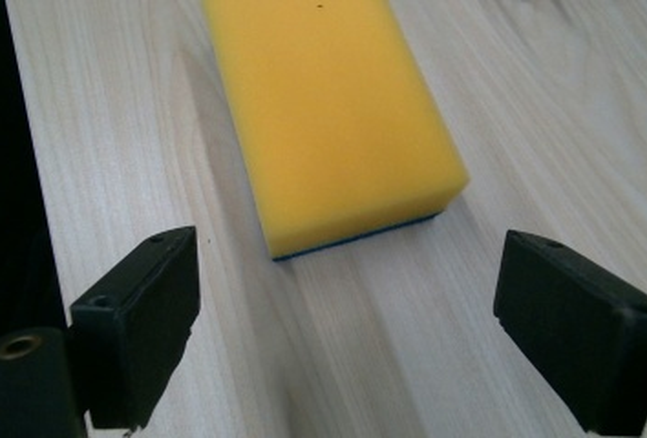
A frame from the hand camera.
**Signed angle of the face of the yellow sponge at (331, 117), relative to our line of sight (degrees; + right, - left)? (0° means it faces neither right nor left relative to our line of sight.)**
6

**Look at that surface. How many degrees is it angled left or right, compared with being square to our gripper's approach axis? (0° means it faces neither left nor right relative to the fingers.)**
2 deg right

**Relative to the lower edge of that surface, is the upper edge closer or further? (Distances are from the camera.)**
further

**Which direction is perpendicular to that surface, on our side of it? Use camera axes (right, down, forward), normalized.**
x=0.07, y=-0.30, z=-0.95

